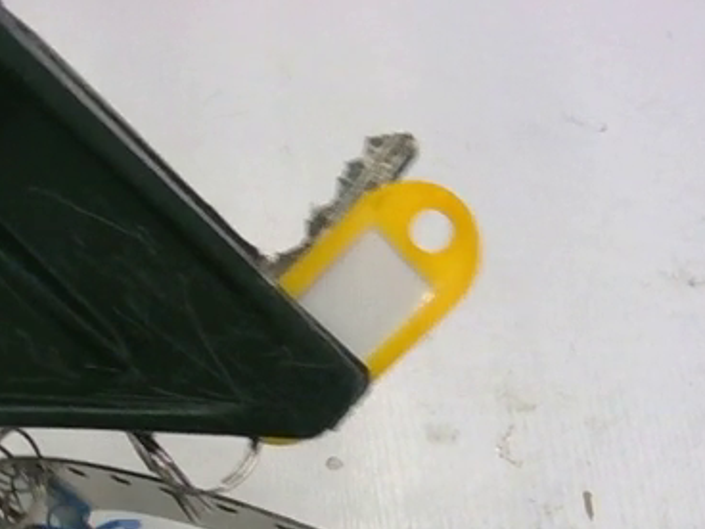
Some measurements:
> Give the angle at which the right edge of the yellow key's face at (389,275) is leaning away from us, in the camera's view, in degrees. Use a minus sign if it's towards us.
9
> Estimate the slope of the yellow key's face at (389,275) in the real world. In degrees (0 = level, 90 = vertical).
28 degrees
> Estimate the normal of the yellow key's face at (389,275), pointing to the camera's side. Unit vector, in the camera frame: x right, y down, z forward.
(0.10, -0.10, -0.99)
